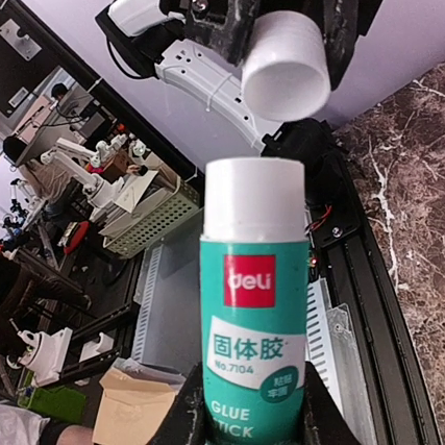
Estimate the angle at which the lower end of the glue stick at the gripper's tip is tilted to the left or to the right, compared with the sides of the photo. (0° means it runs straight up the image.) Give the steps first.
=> Ends: lower (248, 444); upper (256, 157)
Result: 2° left
